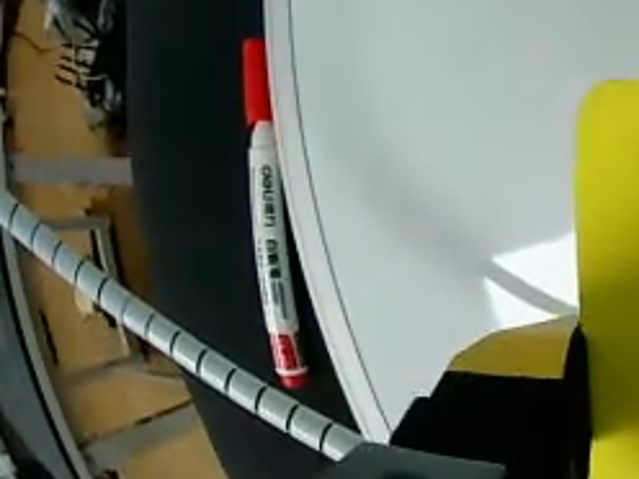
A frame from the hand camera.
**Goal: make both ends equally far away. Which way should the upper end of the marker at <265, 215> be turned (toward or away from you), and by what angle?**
turn it 4° away from me

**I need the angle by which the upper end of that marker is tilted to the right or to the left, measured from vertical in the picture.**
6° to the left

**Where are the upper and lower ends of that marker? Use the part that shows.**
<261, 39> and <299, 387>

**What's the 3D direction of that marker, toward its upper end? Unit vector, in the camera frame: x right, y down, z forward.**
x=-0.10, y=-0.99, z=-0.11

